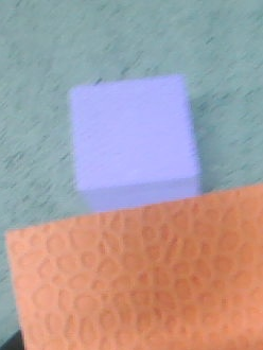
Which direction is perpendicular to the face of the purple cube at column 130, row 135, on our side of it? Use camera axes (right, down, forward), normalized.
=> x=-0.14, y=-0.44, z=-0.89
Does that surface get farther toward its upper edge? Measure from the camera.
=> yes
